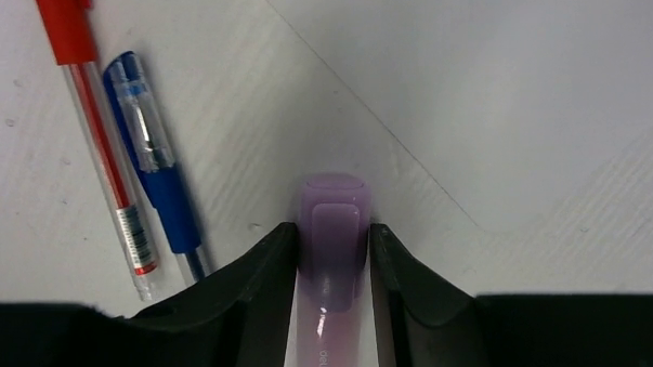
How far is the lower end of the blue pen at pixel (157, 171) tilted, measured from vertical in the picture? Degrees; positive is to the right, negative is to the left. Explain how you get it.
Ends: lower (199, 279); upper (114, 54)
Result: 21
